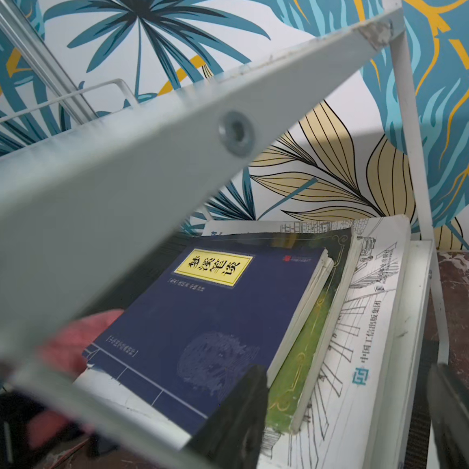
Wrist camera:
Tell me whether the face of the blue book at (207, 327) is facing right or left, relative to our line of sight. Left.
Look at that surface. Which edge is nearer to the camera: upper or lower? Lower.
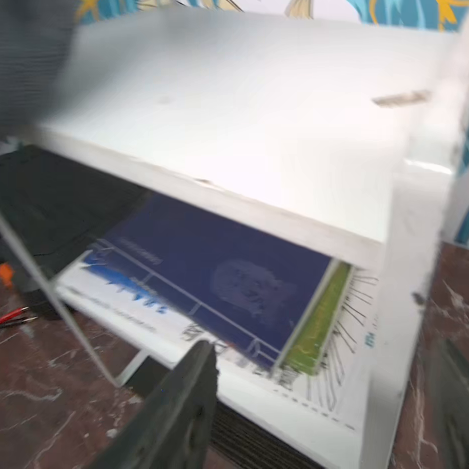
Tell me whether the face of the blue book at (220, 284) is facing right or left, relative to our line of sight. Left.
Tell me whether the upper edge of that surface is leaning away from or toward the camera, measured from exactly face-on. Away.
